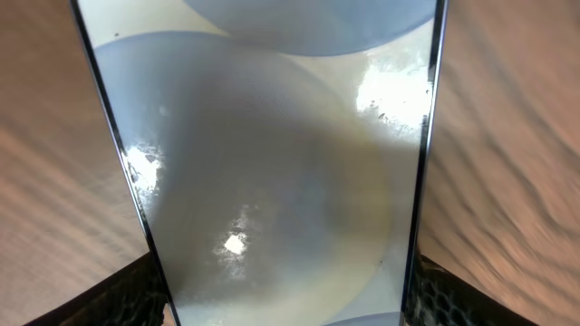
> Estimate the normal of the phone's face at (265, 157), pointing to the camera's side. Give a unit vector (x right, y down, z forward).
[0.04, 0.35, -0.94]
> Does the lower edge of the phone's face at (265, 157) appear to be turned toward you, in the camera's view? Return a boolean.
False
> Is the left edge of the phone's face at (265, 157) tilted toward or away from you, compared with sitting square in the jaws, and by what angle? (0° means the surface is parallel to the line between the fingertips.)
Toward by 3°
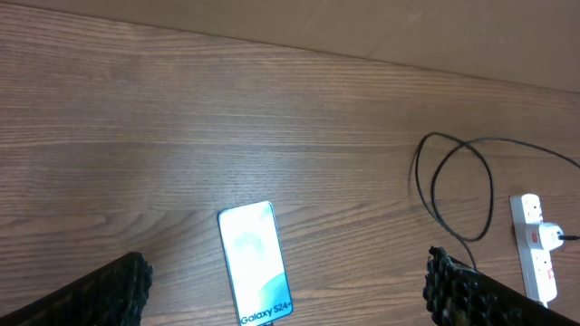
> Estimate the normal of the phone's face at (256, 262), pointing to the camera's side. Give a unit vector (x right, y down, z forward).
[0.33, -0.15, -0.93]
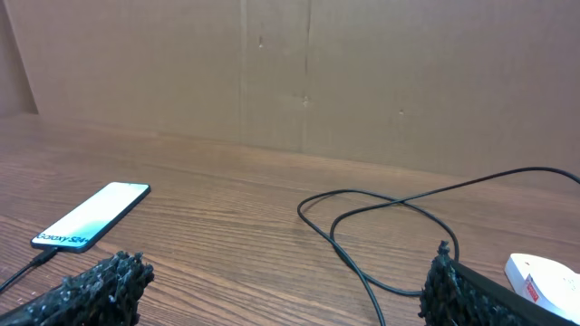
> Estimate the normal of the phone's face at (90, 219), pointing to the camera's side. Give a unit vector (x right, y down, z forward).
[0.01, -0.90, -0.43]
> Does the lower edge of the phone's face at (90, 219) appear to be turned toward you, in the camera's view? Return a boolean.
True
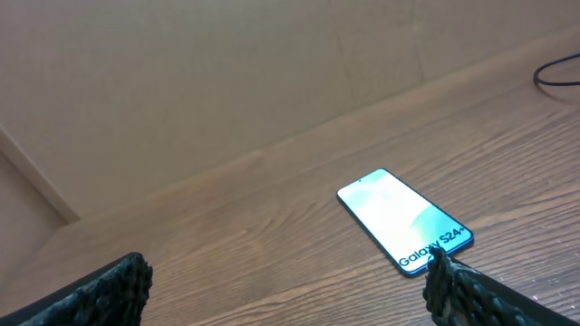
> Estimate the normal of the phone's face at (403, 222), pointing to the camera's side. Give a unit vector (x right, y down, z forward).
[-0.38, -0.80, -0.47]
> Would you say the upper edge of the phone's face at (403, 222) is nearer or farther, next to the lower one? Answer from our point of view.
Farther
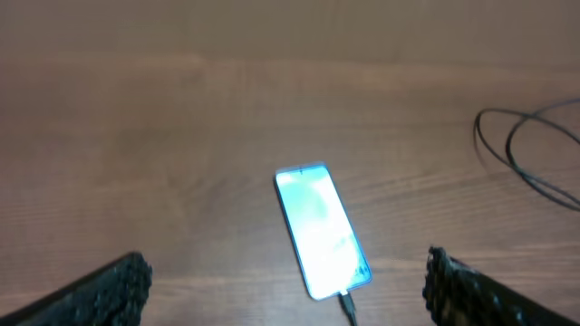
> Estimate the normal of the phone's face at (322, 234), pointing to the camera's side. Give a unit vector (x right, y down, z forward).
[0.10, -0.54, -0.84]
